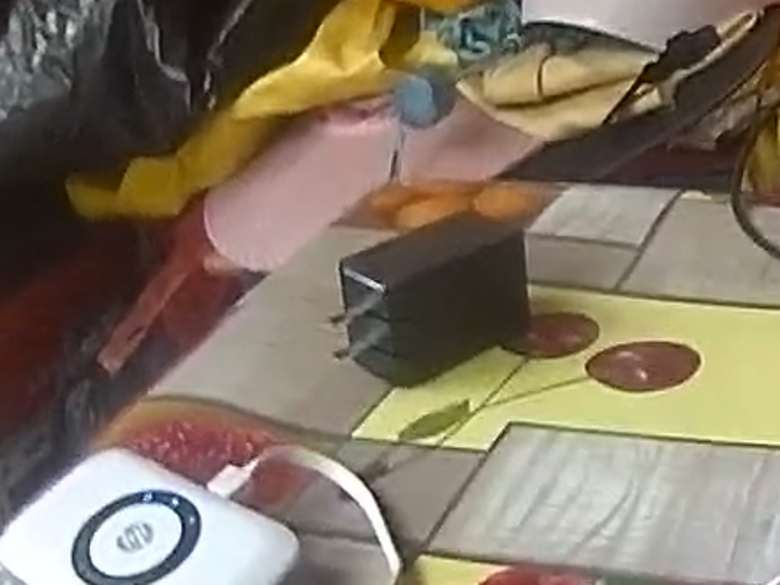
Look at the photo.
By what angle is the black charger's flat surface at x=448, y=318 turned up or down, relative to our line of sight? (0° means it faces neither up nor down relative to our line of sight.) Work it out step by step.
Normal (right, down, forward): x=0.45, y=0.08, z=-0.89
Result: Down by 7°
